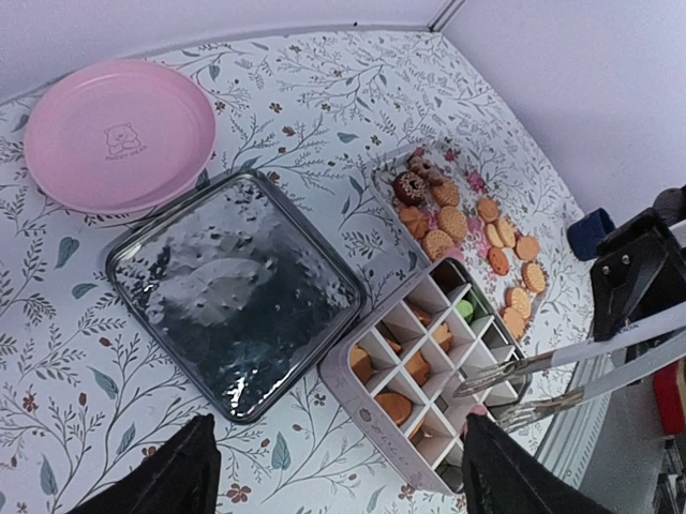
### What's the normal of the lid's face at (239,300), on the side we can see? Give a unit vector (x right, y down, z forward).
x=0.44, y=-0.38, z=-0.81

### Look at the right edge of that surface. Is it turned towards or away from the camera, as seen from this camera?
away

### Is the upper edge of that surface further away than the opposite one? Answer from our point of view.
yes

